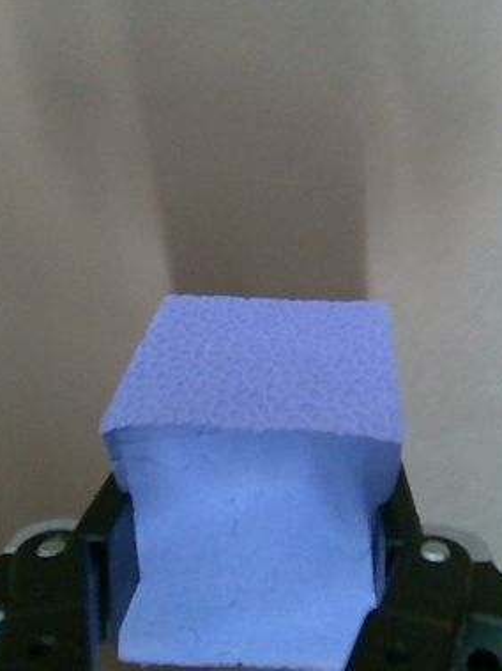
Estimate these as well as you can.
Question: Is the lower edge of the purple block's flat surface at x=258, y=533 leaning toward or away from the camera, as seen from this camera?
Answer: away from the camera

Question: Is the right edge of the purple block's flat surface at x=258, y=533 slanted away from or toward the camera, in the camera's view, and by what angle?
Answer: 6° toward the camera

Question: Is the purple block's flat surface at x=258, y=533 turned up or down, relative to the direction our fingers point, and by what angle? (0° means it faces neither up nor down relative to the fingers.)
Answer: 13° down

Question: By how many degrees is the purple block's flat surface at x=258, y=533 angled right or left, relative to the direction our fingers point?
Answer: 2° left

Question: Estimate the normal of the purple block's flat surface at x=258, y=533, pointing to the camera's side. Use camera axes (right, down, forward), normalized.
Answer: x=-0.10, y=0.42, z=-0.90

